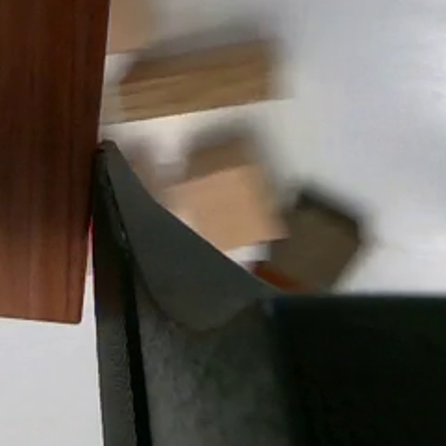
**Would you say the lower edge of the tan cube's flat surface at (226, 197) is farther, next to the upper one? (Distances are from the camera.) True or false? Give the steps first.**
Normal (right, down, forward): (-0.06, 0.41, -0.91)
Result: true

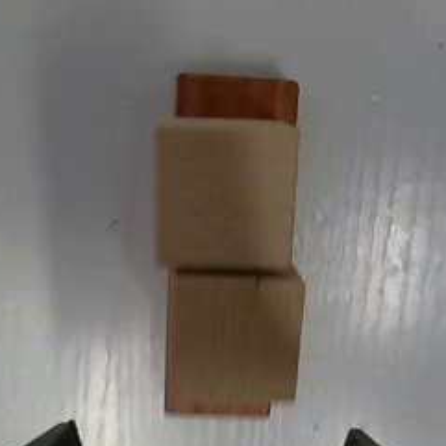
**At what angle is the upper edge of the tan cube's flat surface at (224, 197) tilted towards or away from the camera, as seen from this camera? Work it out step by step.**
Normal (right, down, forward): (0.05, 0.18, -0.98)
Result: 8 degrees towards

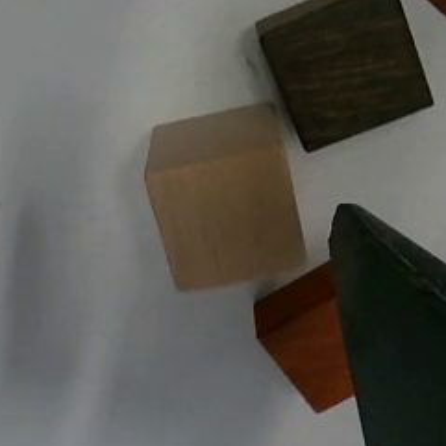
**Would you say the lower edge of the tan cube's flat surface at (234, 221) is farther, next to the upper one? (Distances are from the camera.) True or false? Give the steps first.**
Normal (right, down, forward): (0.01, 0.45, -0.89)
Result: true

